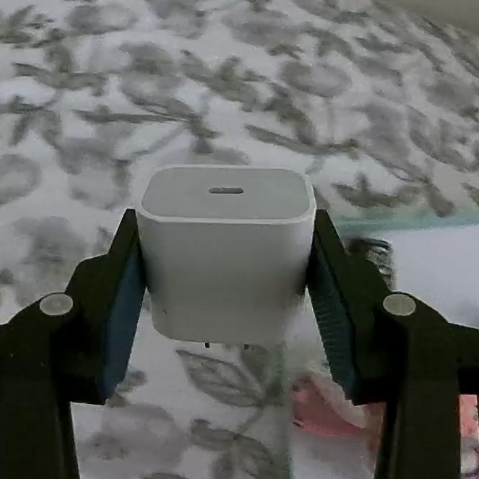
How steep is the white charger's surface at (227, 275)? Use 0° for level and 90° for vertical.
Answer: 65°
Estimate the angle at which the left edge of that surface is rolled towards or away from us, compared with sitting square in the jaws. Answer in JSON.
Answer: {"direction": "away", "degrees": 5}
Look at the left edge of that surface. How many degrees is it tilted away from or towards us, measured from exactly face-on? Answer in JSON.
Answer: {"direction": "away", "degrees": 5}
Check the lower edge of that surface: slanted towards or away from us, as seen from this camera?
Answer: away
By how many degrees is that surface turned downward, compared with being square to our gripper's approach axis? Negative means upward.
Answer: 12
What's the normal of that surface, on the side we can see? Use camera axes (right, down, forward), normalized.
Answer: x=-0.04, y=0.69, z=-0.72
